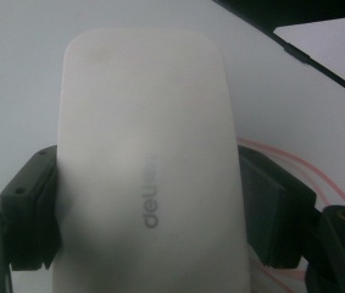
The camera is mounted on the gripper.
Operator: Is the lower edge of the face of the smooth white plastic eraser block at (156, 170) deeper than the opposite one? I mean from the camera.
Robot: no
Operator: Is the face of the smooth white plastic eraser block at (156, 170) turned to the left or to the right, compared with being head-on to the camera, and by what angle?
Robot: 8 deg right
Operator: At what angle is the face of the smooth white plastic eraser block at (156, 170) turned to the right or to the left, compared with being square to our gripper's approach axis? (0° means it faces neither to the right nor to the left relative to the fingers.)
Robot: 0 deg
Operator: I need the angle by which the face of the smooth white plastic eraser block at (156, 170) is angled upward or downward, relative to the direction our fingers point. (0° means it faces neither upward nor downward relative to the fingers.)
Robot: 31 deg up
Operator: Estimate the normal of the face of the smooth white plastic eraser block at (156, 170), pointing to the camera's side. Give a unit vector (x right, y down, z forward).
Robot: [0.19, -0.23, -0.96]
